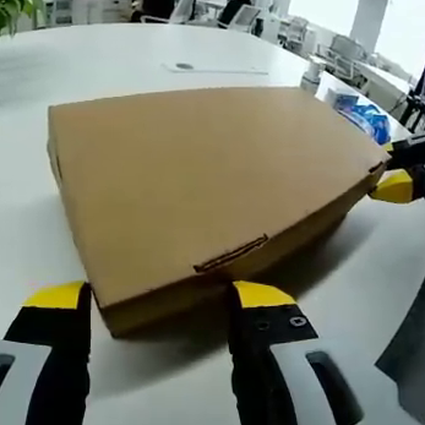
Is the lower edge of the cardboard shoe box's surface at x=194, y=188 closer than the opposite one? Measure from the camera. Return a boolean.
True

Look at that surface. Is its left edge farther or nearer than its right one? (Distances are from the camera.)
Nearer

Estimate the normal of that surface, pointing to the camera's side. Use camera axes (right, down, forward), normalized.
(0.23, -0.63, -0.74)

